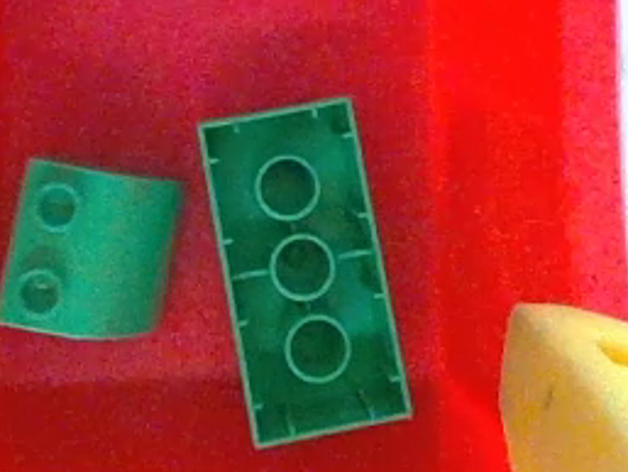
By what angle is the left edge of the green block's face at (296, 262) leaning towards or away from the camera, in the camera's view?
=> 5 degrees towards
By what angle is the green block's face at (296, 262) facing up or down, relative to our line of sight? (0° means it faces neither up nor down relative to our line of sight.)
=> 9 degrees down
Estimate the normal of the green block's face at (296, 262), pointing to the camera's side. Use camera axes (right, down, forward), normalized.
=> [0.11, 0.13, -0.98]
